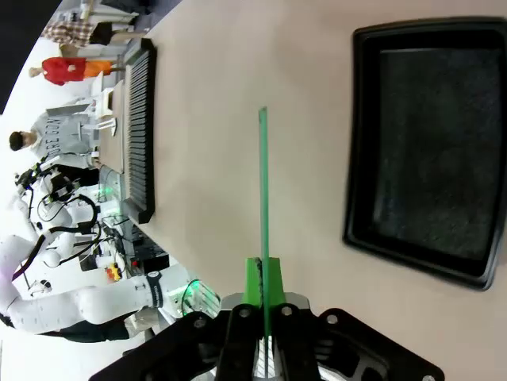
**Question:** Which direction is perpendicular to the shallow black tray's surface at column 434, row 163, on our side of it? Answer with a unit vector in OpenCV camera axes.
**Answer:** [-0.79, 0.08, -0.61]

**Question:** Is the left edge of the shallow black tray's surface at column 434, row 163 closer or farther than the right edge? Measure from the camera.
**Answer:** Farther

